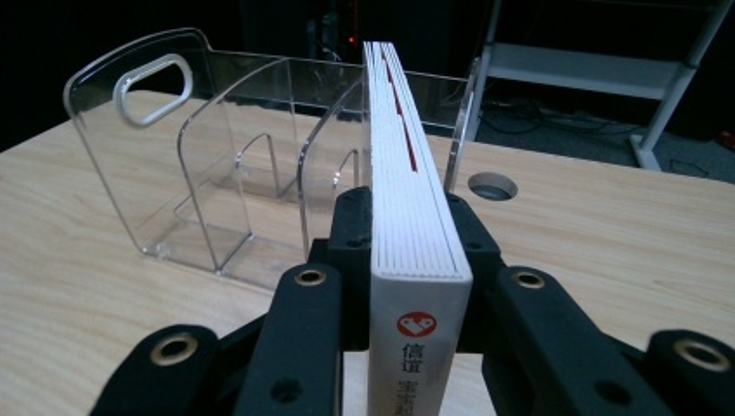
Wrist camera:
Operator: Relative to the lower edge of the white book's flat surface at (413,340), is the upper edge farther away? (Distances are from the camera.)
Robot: No
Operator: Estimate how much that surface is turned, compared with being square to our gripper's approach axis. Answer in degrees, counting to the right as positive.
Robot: -1
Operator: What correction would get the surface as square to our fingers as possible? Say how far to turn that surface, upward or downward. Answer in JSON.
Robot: {"turn": "up", "degrees": 12}
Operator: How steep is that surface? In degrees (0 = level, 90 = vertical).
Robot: 81 degrees
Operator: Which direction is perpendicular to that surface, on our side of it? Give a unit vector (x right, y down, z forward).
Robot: [-0.02, 0.50, -0.86]
